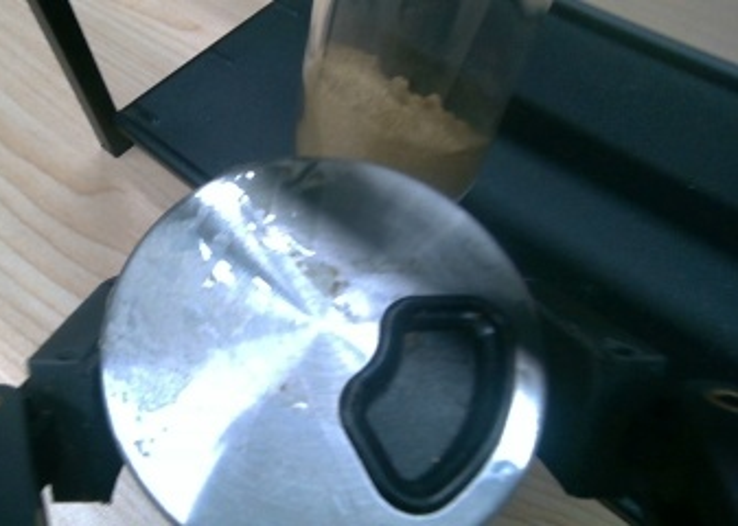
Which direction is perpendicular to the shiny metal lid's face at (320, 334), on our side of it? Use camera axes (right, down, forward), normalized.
(0.21, -0.29, -0.94)
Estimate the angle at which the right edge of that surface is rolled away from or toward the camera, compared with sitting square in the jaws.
Away by 1 degree
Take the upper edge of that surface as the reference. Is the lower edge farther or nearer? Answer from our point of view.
Nearer
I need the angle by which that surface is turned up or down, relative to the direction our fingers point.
Up by 34 degrees
